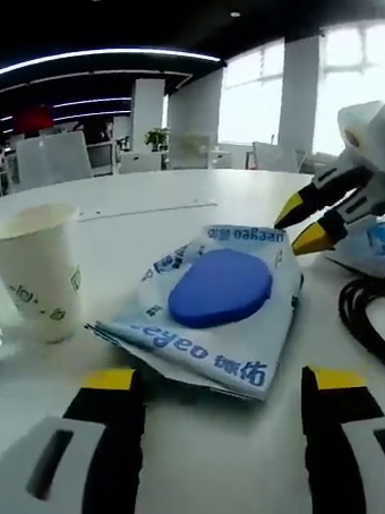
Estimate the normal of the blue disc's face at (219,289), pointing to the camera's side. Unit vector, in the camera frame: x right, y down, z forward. [-0.05, -0.90, -0.43]
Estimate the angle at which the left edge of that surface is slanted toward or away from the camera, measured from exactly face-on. away from the camera by 1 degree
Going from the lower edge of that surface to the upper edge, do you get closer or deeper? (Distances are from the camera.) deeper
